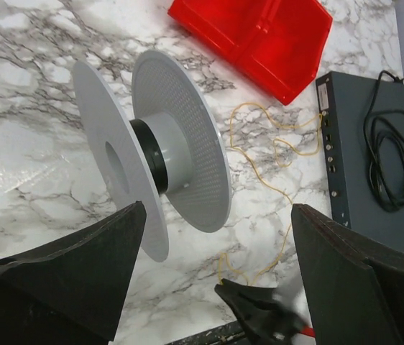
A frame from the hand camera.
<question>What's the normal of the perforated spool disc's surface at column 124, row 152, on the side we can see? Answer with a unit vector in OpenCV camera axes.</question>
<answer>[-0.83, 0.36, -0.42]</answer>
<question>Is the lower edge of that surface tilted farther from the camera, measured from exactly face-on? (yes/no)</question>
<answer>yes</answer>
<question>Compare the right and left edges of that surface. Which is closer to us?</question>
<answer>right</answer>
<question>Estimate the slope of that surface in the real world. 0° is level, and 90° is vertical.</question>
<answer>89 deg</answer>
